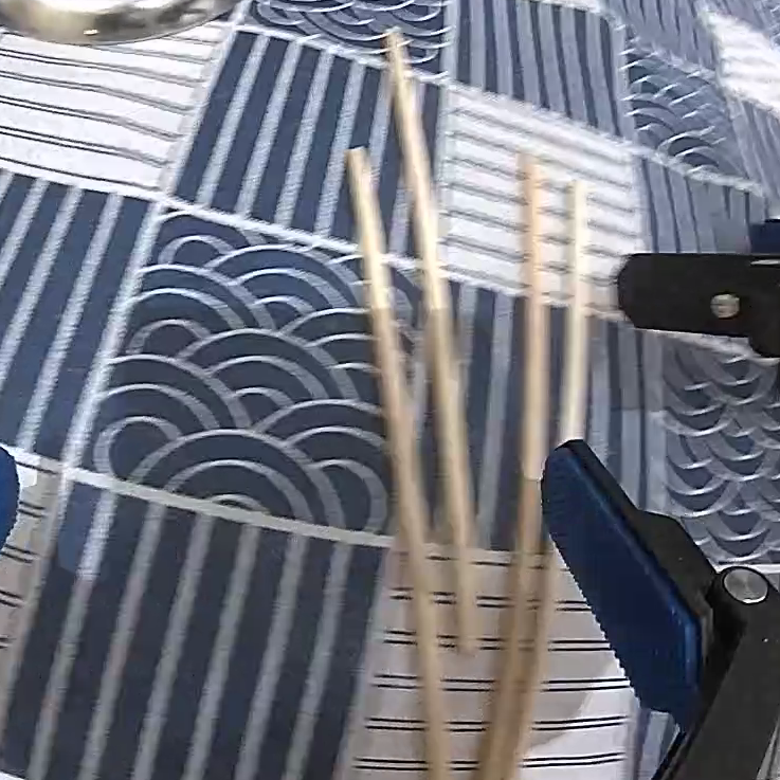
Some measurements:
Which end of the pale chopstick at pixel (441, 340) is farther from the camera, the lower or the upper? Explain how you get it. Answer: Ends: upper (391, 29); lower (466, 653)
Axis, lower to upper (right, down, forward): [-0.08, -0.95, 0.29]
Result: Upper
